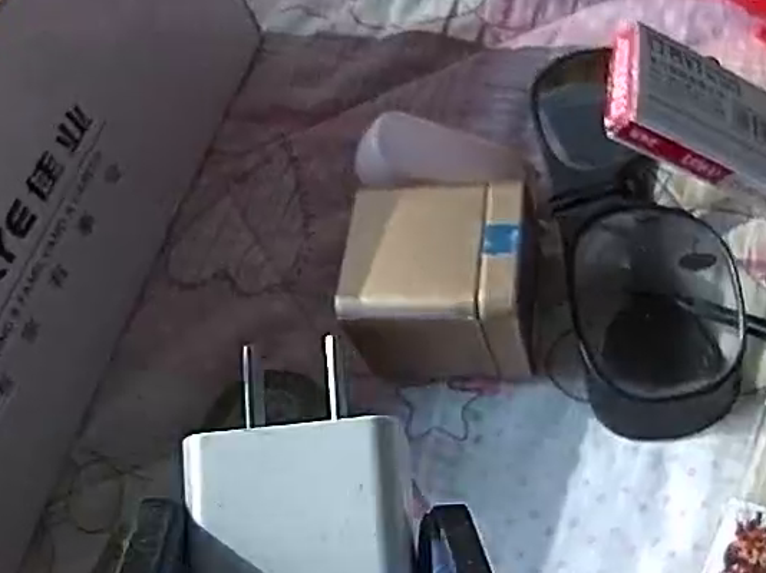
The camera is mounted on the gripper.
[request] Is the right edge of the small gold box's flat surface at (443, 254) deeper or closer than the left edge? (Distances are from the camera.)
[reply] Closer
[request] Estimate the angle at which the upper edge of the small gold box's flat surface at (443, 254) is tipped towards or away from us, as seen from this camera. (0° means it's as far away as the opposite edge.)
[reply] Away by 31 degrees
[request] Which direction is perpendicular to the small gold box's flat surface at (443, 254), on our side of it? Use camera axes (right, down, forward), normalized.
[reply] [-0.28, -0.47, -0.84]
